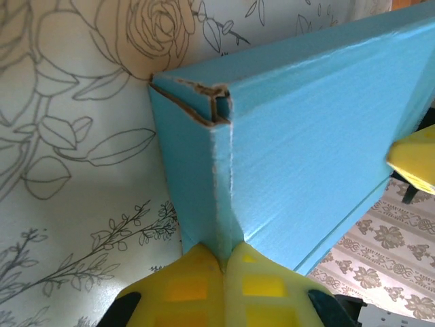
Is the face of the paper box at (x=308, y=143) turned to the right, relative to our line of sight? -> Yes
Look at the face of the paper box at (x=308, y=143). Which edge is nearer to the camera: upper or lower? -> Upper
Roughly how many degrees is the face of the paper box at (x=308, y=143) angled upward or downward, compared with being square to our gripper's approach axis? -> 10° down
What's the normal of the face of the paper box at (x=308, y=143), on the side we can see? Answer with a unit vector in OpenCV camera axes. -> [0.64, 0.43, -0.63]
